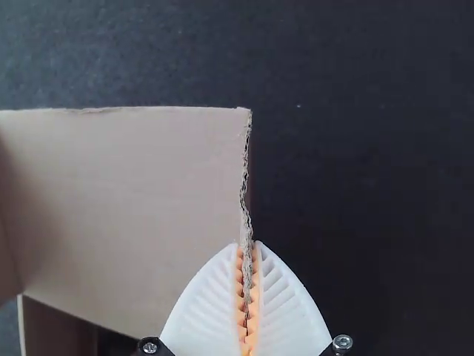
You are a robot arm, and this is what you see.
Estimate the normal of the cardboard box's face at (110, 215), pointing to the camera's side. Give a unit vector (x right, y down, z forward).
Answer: (-0.28, 0.17, -0.94)
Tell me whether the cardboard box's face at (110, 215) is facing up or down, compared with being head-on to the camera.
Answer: down
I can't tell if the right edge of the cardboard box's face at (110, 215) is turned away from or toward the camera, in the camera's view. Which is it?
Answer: toward
